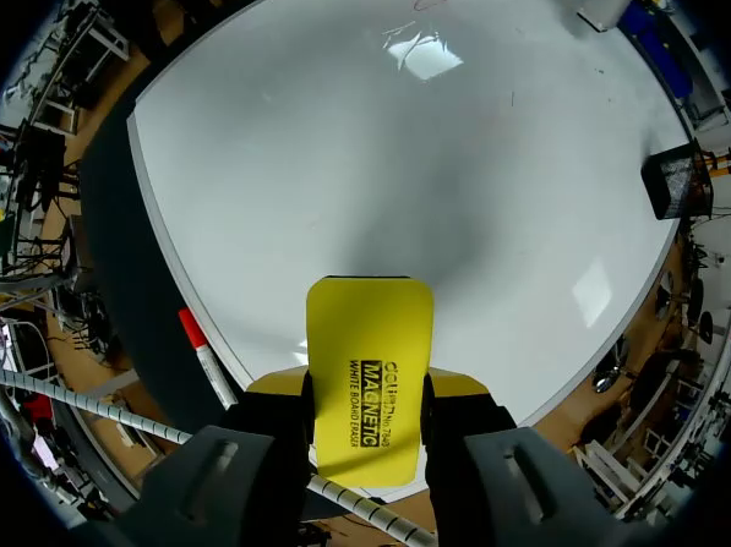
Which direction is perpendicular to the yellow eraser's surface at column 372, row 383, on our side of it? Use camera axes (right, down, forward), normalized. [-0.02, -0.01, -1.00]
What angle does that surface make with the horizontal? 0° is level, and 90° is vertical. 5 degrees
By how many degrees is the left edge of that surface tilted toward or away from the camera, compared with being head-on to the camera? 0 degrees
